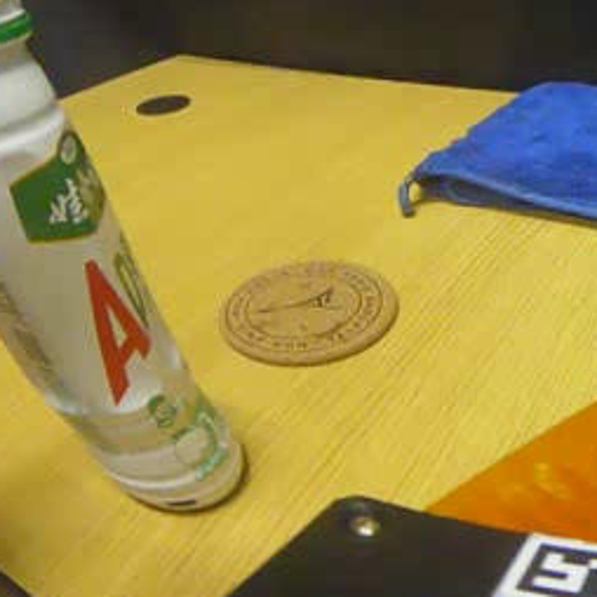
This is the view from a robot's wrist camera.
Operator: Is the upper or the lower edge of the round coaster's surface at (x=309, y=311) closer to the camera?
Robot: Lower.
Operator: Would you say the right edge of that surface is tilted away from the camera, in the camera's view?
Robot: Nope.
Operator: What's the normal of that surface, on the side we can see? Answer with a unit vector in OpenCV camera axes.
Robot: [-0.27, -0.79, -0.55]
